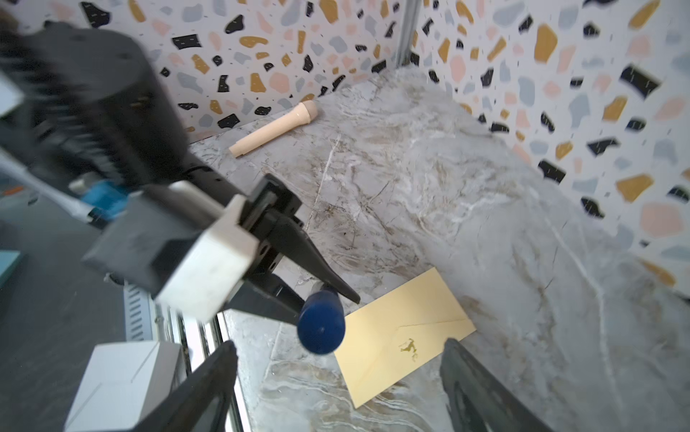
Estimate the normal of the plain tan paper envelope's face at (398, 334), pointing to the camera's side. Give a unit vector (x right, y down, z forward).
x=0.00, y=-0.52, z=-0.86
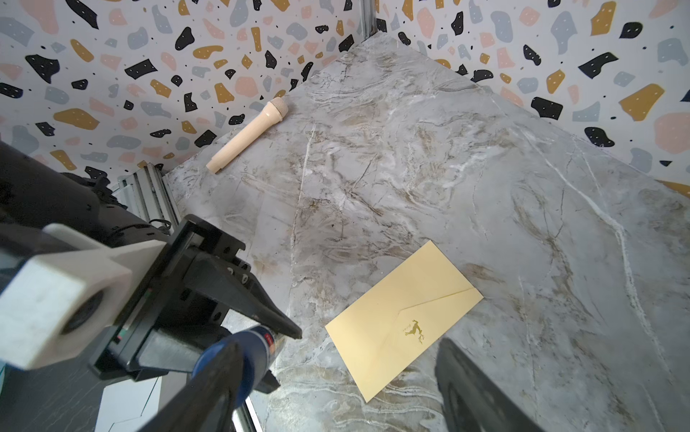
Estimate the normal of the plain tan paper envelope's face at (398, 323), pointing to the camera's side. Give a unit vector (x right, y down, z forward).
x=-0.16, y=-0.46, z=-0.87
